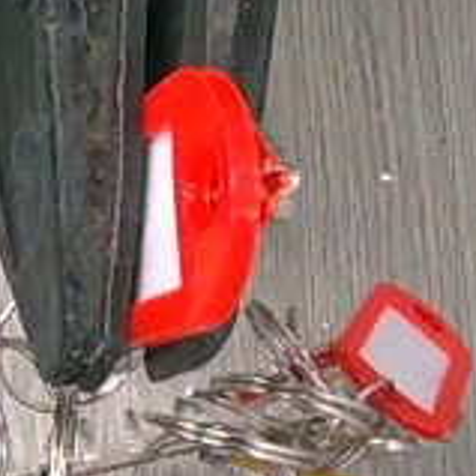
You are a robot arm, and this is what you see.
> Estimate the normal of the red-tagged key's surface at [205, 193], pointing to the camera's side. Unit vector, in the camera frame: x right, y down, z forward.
[-0.89, 0.06, -0.46]
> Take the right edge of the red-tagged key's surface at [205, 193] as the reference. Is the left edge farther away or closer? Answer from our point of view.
farther away
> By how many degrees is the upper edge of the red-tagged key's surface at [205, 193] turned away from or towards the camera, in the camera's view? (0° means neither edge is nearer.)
7° towards the camera
